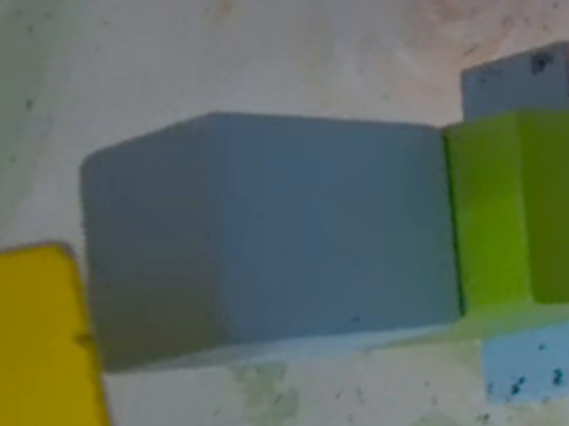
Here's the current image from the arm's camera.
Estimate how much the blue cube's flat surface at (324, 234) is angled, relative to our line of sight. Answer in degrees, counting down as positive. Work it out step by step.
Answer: Normal (right, down, forward): x=0.48, y=-0.15, z=-0.86
Result: -9
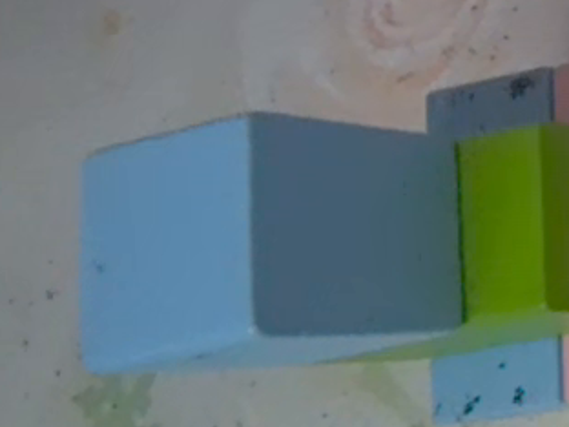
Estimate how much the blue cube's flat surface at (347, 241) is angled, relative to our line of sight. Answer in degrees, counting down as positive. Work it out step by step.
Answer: Normal (right, down, forward): x=0.57, y=-0.17, z=-0.80
Result: -11
